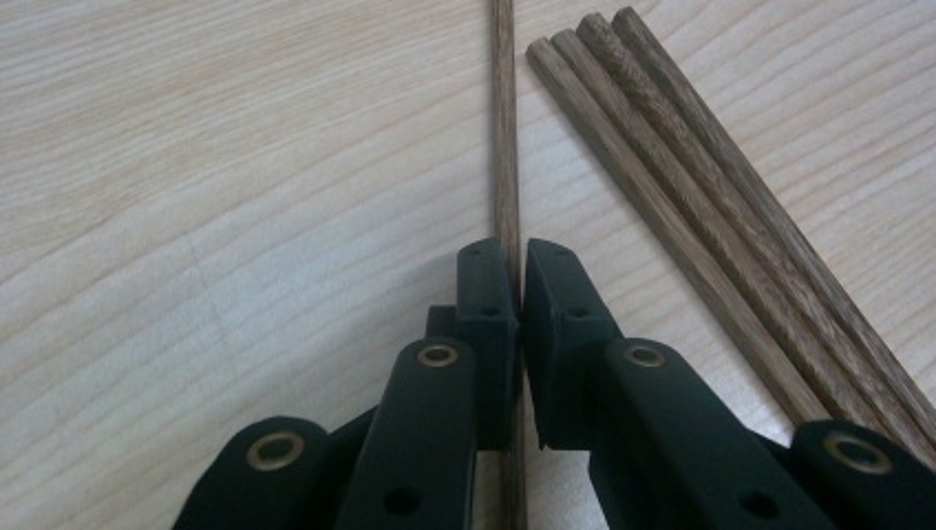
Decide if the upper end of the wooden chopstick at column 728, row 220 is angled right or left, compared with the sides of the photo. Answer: Left.
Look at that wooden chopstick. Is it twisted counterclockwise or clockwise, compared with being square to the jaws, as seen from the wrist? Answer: Counterclockwise.
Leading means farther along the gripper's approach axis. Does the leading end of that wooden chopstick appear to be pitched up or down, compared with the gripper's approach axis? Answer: Up.
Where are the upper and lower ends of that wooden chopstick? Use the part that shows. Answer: column 588, row 16 and column 899, row 469
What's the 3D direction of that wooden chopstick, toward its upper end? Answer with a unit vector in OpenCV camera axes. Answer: [-0.44, -0.86, 0.26]
